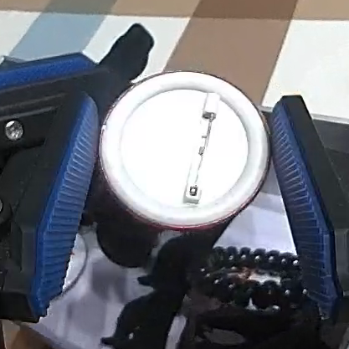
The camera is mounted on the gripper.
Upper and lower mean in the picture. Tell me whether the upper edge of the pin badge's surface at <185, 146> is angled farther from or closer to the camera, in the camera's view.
Farther
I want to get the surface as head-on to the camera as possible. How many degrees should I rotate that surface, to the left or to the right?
Turn it 1° left
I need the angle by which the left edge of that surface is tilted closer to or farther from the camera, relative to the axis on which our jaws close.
0°
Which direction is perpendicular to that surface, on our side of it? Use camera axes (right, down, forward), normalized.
(-0.01, -0.36, -0.93)
